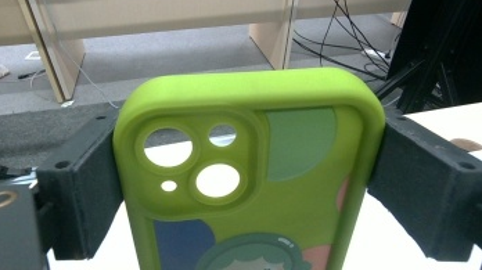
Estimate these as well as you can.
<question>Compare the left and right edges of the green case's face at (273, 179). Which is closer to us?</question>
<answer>left</answer>
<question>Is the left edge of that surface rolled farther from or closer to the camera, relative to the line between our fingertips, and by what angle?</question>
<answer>4° closer</answer>
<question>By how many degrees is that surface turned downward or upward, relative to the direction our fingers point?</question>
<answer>6° down</answer>
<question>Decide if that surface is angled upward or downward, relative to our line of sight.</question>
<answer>down</answer>
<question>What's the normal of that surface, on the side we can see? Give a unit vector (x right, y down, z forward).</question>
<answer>[0.14, 0.48, -0.86]</answer>
